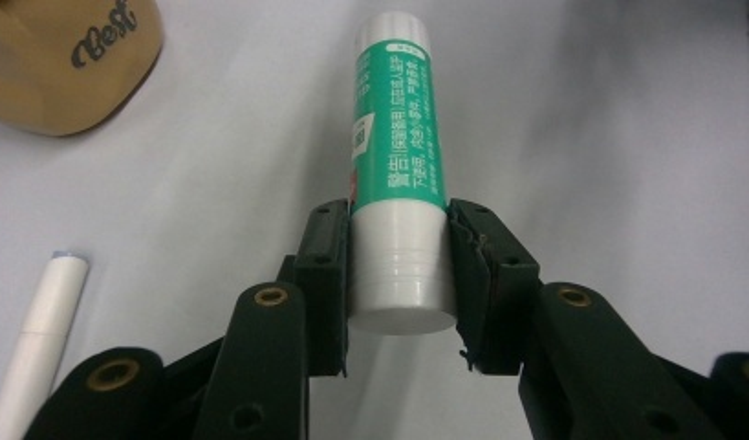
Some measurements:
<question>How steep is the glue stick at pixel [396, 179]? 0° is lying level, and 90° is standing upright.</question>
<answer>6°</answer>
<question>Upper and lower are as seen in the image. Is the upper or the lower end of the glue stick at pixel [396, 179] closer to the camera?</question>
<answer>lower</answer>
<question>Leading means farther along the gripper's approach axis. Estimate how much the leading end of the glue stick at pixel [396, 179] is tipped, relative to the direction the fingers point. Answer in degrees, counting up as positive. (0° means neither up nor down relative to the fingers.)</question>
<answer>45</answer>
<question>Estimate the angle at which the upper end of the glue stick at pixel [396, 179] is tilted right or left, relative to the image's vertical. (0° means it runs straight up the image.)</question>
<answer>left by 2°</answer>
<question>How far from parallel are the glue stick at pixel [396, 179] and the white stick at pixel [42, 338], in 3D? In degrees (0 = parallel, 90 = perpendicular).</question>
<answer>9°</answer>
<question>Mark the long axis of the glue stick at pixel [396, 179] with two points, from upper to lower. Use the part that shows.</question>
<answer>[390, 13] and [402, 334]</answer>
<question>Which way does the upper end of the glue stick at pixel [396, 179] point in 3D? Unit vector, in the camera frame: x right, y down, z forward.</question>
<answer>(-0.01, -0.89, 0.46)</answer>
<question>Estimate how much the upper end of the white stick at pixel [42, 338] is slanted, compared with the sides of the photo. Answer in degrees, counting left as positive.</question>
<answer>-19</answer>
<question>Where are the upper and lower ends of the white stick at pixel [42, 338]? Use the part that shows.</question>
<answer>[71, 253] and [6, 439]</answer>
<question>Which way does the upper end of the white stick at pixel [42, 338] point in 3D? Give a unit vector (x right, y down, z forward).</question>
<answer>(0.07, -0.94, 0.34)</answer>
